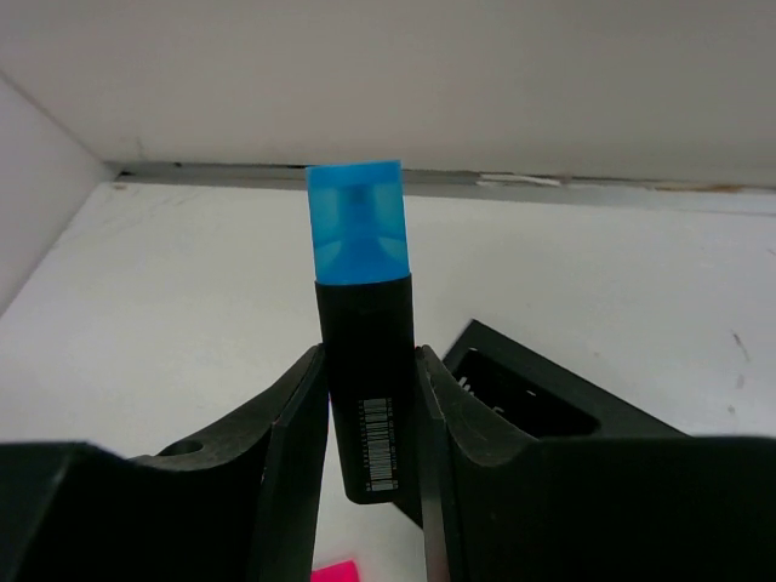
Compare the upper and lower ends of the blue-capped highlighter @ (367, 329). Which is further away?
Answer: The lower end.
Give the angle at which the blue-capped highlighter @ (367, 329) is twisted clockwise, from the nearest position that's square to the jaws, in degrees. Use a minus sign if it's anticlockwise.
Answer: -2
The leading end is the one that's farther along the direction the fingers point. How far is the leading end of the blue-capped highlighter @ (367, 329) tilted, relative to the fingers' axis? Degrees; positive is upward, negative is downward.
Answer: 55
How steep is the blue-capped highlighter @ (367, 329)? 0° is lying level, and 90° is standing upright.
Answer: 45 degrees.
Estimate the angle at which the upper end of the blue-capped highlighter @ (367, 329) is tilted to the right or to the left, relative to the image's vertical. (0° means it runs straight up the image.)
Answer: To the left by 4 degrees.
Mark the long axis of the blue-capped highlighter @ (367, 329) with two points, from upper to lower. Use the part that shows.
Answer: (357, 163) and (378, 502)
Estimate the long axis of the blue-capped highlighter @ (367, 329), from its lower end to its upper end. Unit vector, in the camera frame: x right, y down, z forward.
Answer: [-0.05, -0.97, -0.25]
